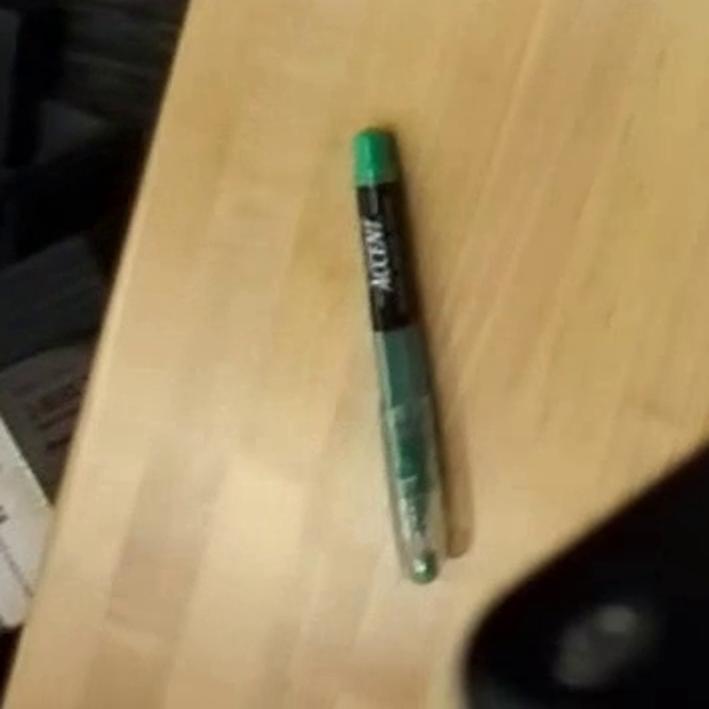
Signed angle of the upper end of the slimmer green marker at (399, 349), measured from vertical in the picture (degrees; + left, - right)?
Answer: 7
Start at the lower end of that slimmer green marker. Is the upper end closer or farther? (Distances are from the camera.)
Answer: closer
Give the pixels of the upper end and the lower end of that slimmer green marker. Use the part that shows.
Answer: (372, 128) and (427, 581)
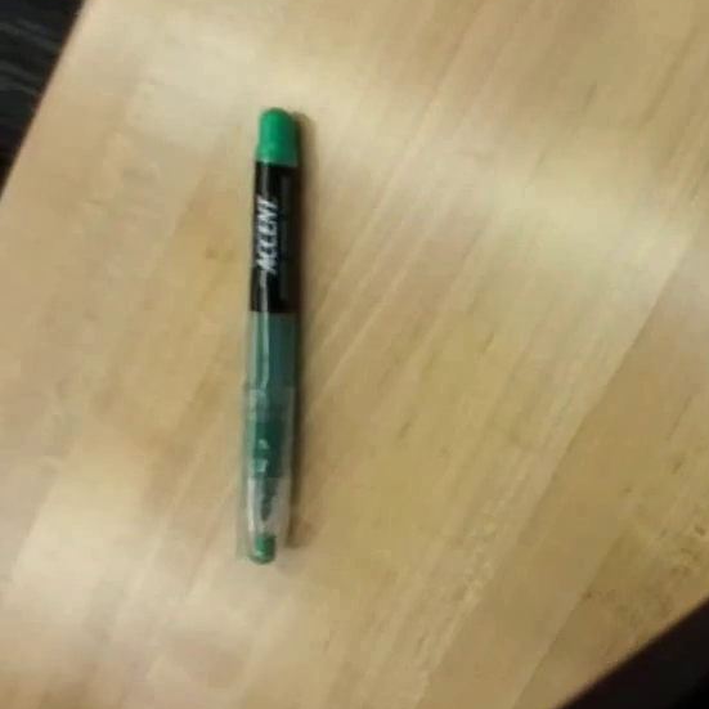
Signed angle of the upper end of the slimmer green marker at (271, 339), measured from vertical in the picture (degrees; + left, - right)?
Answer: -2
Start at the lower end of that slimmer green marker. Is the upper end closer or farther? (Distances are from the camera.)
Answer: closer
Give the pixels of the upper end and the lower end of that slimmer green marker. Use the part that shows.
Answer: (279, 109) and (264, 563)
